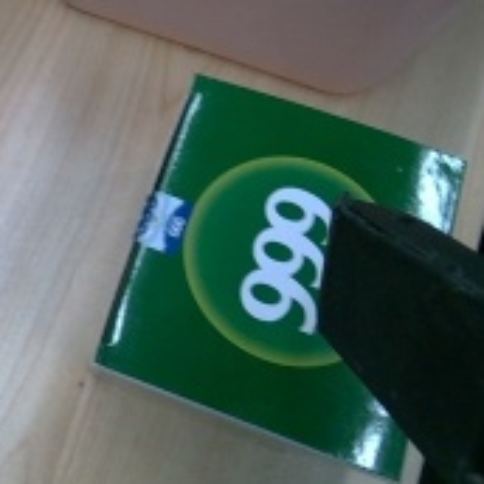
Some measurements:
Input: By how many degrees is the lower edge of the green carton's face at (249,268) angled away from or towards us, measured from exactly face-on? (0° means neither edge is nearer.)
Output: 12° towards.
